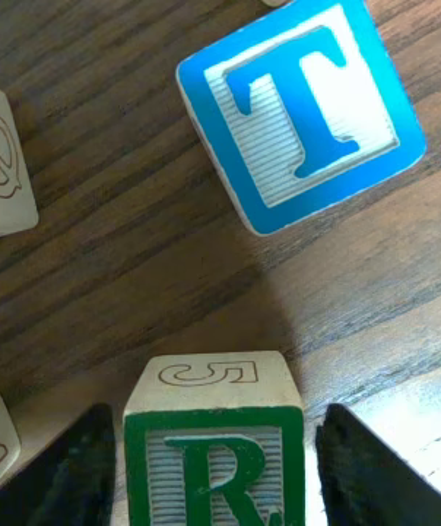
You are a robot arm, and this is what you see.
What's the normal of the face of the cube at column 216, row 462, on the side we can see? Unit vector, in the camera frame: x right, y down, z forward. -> (0.01, 0.08, -1.00)
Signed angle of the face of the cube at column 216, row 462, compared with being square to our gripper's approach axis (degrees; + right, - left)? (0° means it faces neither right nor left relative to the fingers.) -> -1
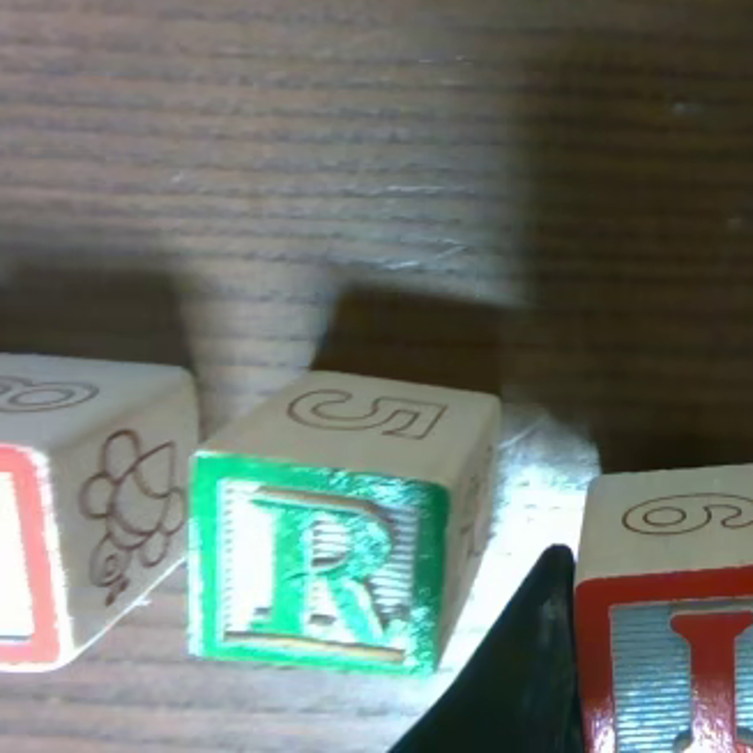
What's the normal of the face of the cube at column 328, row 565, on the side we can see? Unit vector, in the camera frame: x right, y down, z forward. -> (-0.30, 0.28, -0.91)
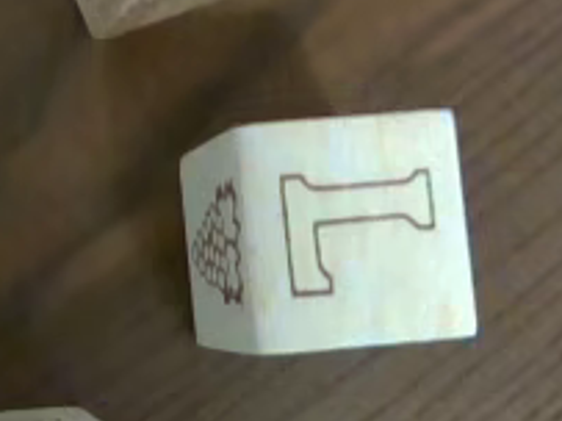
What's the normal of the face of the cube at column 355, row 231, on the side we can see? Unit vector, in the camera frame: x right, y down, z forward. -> (0.34, -0.12, -0.93)
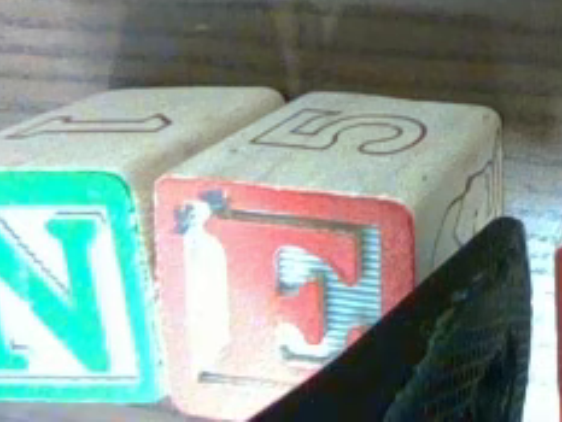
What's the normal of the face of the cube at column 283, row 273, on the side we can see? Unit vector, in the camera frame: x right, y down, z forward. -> (-0.50, 0.40, -0.76)
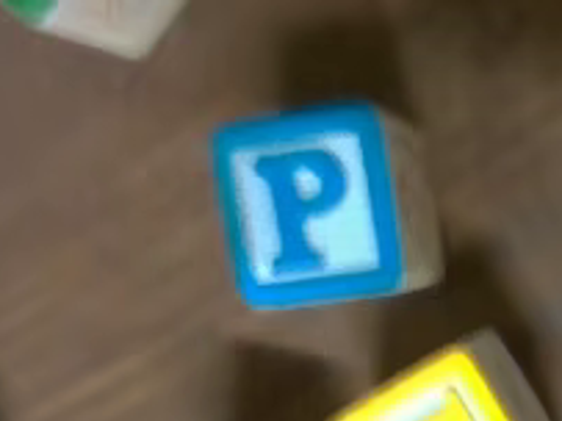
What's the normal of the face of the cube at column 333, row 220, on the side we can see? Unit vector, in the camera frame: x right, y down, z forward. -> (-0.41, 0.01, -0.91)
